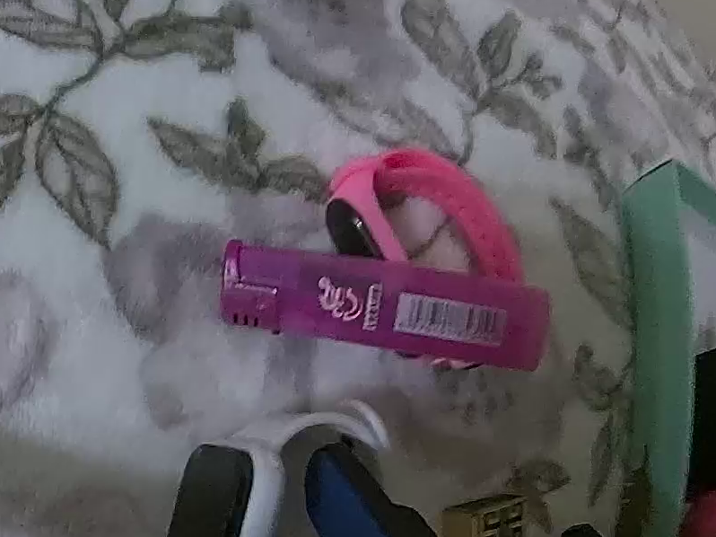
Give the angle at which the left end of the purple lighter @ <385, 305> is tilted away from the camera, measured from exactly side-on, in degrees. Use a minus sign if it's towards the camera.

-6

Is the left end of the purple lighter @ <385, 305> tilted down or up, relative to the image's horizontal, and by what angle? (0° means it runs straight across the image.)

10° up

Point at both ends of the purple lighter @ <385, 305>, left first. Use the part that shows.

<220, 278> and <546, 335>

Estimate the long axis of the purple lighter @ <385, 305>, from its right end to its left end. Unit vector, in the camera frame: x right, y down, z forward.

x=-0.99, y=-0.15, z=-0.03

